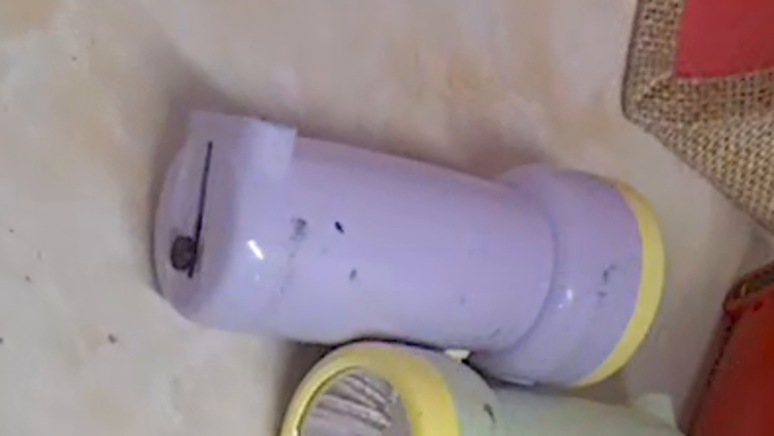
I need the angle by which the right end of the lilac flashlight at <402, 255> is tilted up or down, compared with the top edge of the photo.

9° down.

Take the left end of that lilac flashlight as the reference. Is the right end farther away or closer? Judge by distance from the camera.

Farther away.

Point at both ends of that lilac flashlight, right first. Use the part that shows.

<660, 298> and <155, 214>

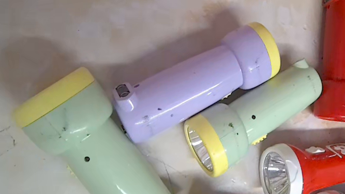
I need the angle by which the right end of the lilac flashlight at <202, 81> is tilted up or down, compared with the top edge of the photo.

28° up.

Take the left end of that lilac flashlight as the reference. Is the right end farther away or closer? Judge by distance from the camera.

Farther away.

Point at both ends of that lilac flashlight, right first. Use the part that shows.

<275, 42> and <122, 124>

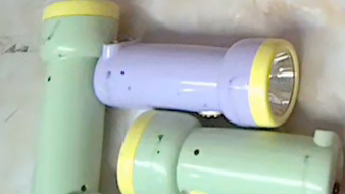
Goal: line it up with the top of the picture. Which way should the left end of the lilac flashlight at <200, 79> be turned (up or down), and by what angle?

Turn it 5° down.

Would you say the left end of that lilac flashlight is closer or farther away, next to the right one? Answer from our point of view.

Farther away.

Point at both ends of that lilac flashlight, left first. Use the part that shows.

<95, 70> and <299, 88>

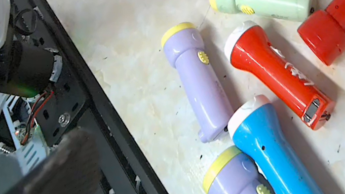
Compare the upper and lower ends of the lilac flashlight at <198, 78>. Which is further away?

Upper.

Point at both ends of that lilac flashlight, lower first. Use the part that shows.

<222, 134> and <176, 25>

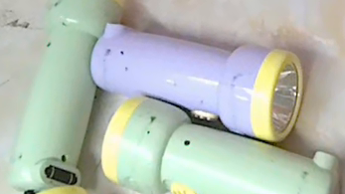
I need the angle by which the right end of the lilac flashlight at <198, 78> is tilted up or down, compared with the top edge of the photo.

15° down.

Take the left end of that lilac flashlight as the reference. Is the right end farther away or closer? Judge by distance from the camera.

Closer.

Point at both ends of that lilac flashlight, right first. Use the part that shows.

<300, 105> and <92, 51>

